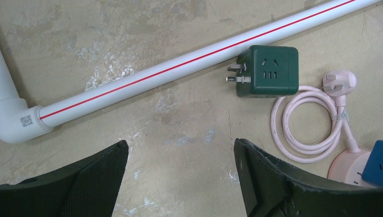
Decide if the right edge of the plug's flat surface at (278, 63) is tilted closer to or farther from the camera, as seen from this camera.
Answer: farther
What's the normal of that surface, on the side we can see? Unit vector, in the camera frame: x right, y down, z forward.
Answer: x=0.09, y=-0.02, z=-1.00
